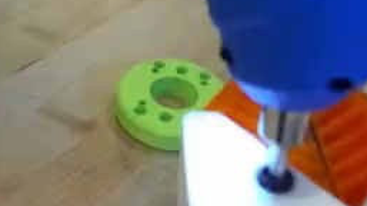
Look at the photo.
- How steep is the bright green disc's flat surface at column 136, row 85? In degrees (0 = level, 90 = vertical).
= 1 deg
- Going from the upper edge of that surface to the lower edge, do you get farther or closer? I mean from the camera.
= closer
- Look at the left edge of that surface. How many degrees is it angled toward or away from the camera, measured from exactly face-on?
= 6 deg toward
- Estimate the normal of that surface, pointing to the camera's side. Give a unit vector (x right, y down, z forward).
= x=0.13, y=-0.72, z=-0.68
